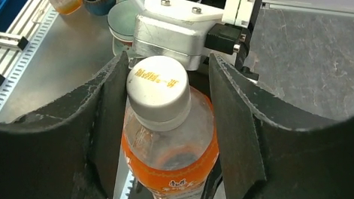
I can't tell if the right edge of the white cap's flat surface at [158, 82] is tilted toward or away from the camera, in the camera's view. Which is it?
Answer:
Toward the camera
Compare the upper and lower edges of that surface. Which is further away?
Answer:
The upper edge
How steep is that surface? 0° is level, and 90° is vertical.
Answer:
5°
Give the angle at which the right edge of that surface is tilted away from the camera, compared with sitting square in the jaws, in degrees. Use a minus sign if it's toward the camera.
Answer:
-5
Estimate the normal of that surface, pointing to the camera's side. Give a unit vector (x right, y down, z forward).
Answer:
x=-0.08, y=-0.44, z=-0.90
